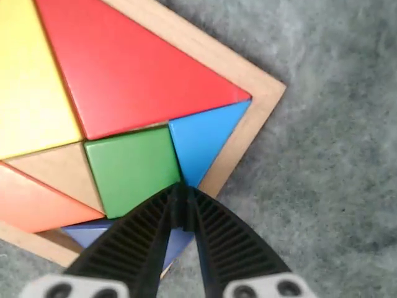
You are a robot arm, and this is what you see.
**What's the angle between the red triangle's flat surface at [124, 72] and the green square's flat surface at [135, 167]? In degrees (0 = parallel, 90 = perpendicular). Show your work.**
Normal (right, down, forward): x=0.03, y=0.27, z=-0.96
Other normal: x=0.04, y=0.29, z=-0.96
Result: 1°

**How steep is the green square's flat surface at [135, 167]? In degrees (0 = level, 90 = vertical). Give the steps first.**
Normal (right, down, forward): x=0.04, y=0.29, z=-0.96
Up: x=0.03, y=0.29, z=-0.96
Result: 1°

